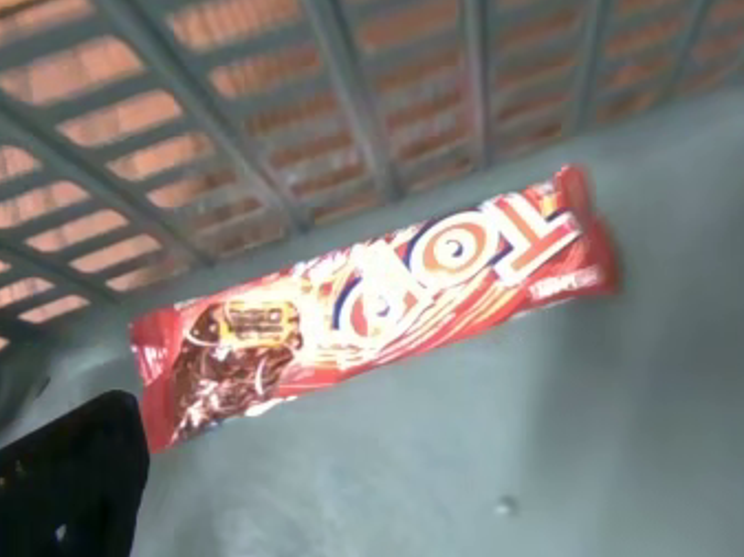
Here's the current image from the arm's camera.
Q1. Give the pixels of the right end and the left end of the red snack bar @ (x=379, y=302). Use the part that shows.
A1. (x=601, y=218) and (x=133, y=394)

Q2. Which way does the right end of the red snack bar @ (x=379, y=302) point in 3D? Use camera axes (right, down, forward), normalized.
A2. (0.94, -0.34, -0.06)

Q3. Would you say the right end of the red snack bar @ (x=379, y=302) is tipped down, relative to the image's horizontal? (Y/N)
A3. N

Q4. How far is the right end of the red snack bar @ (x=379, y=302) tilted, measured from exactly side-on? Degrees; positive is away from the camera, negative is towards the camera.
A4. -4

